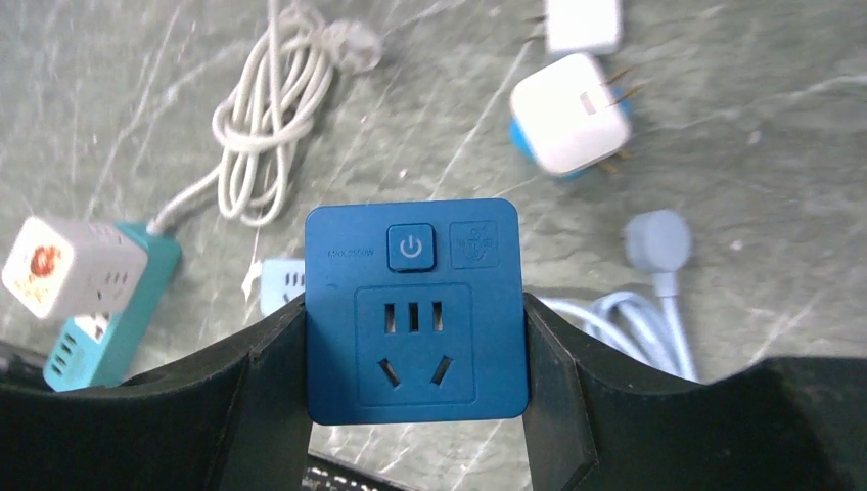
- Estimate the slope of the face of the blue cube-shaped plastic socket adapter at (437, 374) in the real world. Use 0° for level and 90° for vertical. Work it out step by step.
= Normal (right, down, forward): x=-0.02, y=-0.09, z=-1.00
Up: x=-0.28, y=-0.01, z=-0.96
Result: 15°.
